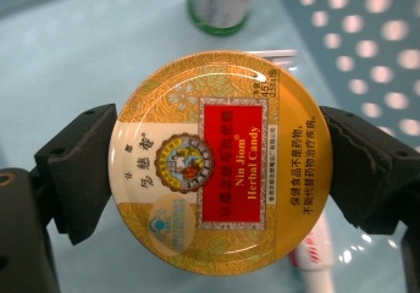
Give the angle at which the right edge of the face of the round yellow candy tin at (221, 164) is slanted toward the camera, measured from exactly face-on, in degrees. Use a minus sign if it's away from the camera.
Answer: -7
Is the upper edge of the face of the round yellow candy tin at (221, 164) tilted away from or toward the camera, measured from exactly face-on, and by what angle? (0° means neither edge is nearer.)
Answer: toward the camera by 3°
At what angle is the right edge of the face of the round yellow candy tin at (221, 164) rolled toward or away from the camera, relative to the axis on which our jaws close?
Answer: away from the camera by 2°
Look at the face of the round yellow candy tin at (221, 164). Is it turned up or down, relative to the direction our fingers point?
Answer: up
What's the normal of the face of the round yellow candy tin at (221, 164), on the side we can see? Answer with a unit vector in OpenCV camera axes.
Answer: x=0.07, y=-0.01, z=-1.00
